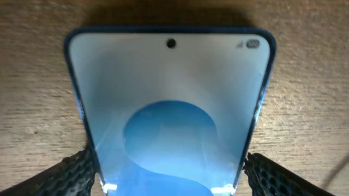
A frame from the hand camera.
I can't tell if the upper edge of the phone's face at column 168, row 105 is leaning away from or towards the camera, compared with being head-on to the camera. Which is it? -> towards
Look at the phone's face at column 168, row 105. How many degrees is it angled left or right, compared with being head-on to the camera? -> 0°
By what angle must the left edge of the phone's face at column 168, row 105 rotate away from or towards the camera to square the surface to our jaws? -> turn it away from the camera by 2°
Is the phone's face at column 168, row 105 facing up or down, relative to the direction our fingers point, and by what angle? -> down by 2°
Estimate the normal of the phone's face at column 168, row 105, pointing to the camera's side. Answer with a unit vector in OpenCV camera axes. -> x=0.03, y=0.47, z=-0.88
